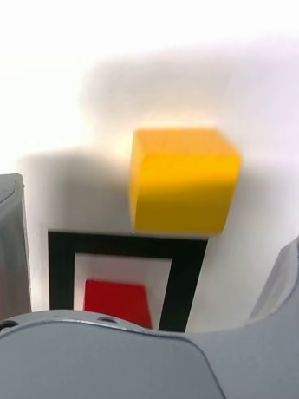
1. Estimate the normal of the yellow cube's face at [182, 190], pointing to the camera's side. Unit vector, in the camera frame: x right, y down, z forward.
x=0.14, y=0.47, z=-0.87
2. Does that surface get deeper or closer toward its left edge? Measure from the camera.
closer
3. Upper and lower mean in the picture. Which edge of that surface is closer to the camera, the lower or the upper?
upper
